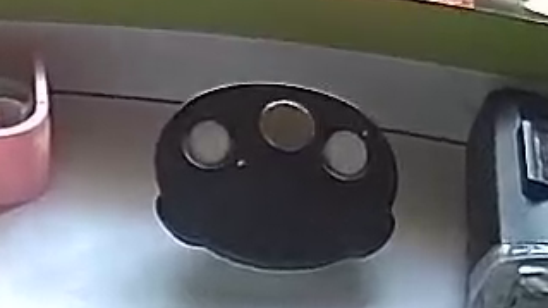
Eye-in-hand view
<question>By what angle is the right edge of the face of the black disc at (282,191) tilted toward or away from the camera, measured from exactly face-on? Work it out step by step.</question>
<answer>Normal (right, down, forward): [0.11, -0.48, -0.87]
Result: 8 degrees away</answer>
